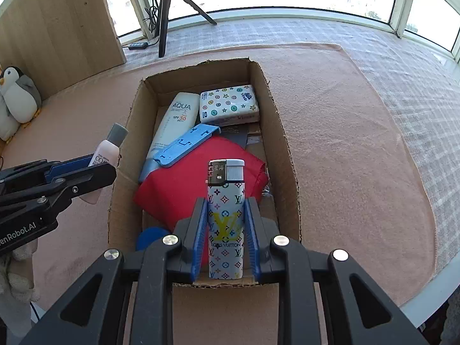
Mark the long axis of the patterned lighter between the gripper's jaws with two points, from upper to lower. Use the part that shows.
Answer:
(223, 159) and (227, 279)
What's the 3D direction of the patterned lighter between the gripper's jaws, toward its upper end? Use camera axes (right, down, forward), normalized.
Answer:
x=-0.03, y=-1.00, z=0.00
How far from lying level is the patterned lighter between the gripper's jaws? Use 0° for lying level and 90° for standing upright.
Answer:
25°.
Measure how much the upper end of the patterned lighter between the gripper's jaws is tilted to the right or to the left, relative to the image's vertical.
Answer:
Left by 2°.
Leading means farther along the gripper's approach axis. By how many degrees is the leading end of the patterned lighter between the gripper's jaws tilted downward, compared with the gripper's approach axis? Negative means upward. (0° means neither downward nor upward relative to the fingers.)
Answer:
-69
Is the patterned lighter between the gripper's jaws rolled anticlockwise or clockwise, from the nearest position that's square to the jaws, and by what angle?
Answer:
Anticlockwise by 2°.
